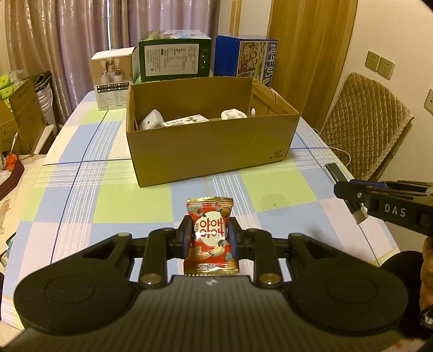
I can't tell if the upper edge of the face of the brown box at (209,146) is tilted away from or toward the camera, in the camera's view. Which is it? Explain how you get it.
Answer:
Normal (right, down, forward): (0.34, 0.71, -0.62)
Result: Toward
